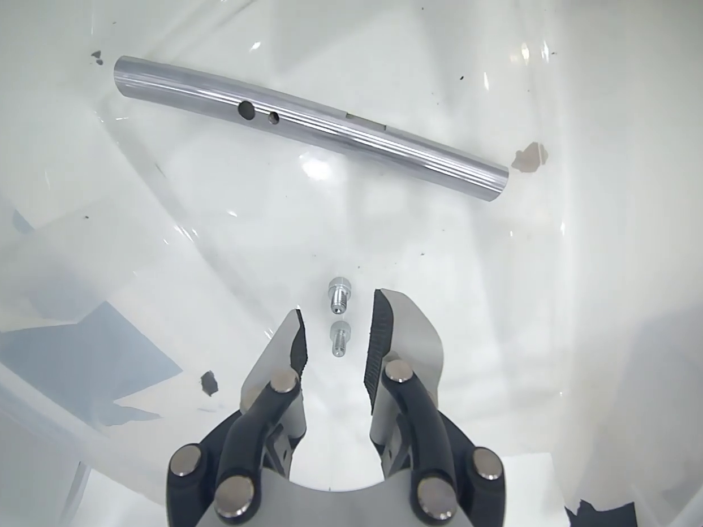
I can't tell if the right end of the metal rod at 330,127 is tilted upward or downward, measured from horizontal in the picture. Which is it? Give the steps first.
Ends: right 505,185; left 114,71
Result: Down.
